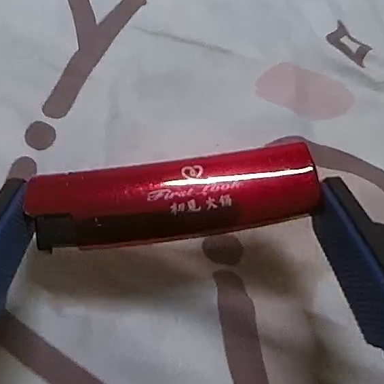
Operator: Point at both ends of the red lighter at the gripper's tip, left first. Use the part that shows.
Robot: (x=25, y=218) and (x=317, y=175)
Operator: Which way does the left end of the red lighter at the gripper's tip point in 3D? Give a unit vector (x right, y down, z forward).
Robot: x=-0.99, y=0.15, z=-0.06
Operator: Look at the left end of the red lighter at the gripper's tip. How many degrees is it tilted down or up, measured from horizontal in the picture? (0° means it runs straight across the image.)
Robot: Down by 8 degrees.
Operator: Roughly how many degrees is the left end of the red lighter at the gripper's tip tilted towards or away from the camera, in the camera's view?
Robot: Towards by 1 degree.
